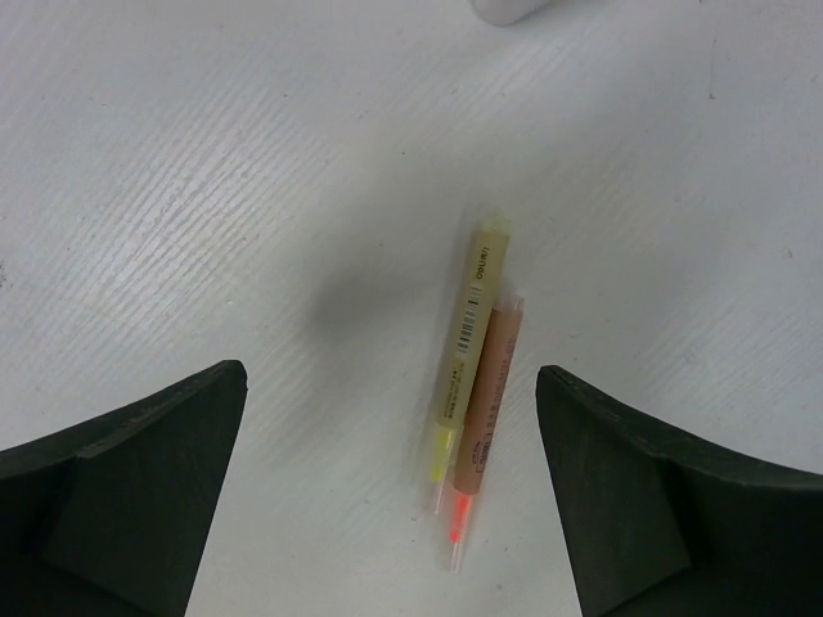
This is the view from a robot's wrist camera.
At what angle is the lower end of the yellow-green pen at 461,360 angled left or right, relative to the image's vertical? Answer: left by 13 degrees
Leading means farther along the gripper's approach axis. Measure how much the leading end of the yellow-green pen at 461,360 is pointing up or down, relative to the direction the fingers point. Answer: up by 53 degrees
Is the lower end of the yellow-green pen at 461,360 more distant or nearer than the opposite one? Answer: more distant
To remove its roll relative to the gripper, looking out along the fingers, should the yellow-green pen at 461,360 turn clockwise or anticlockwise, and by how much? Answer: turn it anticlockwise by 13 degrees
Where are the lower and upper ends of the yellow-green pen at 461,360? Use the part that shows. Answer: 427,508 and 494,215
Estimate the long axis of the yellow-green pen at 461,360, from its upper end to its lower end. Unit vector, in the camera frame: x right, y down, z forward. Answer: [-0.19, 0.96, 0.21]
